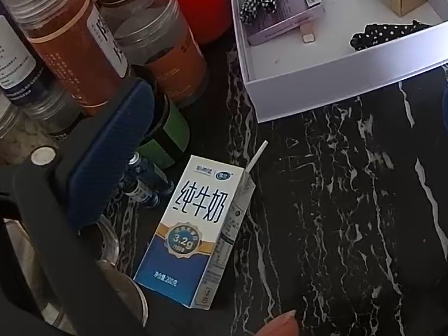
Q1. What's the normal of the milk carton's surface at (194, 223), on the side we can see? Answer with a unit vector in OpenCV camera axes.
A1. [-0.27, -0.44, -0.85]

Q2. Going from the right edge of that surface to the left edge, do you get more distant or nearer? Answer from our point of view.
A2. more distant

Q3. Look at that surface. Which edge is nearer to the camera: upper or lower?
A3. the lower edge

